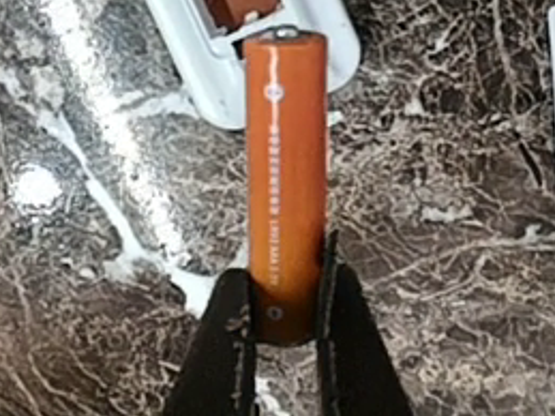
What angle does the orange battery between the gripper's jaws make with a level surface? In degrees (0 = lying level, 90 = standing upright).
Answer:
5 degrees
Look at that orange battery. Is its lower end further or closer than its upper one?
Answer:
further
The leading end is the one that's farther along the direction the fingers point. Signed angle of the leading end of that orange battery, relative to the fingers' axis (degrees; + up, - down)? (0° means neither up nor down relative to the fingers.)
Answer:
63
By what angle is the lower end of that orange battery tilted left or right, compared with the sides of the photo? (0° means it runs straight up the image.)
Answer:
left by 1 degree
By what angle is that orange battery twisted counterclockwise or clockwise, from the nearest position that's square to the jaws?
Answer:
clockwise by 1 degree
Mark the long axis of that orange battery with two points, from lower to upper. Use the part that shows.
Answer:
[284, 344] and [287, 26]
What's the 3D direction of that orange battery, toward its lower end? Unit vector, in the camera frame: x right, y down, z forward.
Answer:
(-0.01, 0.93, 0.36)
